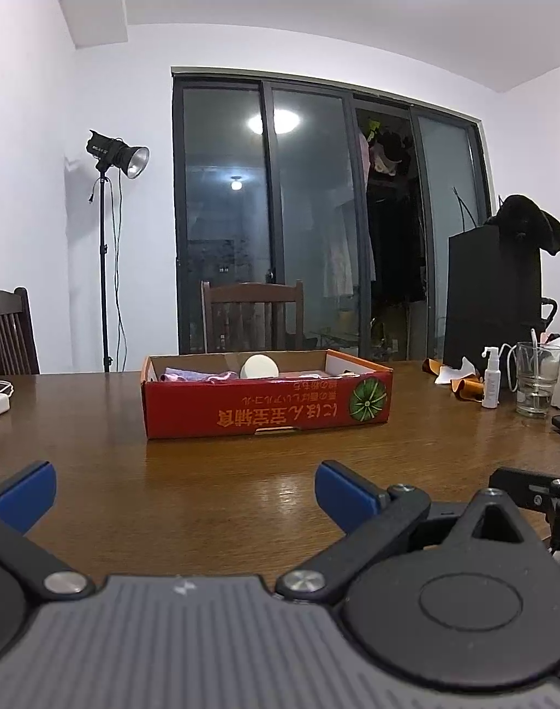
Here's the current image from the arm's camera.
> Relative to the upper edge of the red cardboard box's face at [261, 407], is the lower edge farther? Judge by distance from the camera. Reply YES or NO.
YES
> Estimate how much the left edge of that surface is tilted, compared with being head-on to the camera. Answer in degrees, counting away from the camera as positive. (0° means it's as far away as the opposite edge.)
-14
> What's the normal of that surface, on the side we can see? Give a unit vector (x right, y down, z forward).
[0.27, 0.19, -0.94]
